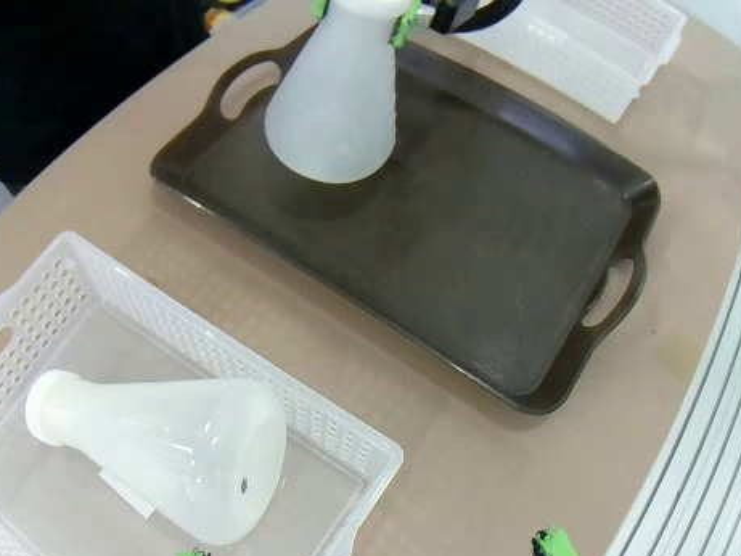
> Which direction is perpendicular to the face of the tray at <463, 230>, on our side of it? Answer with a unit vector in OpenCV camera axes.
(0.07, -0.49, -0.87)
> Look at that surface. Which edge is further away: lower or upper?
the upper edge
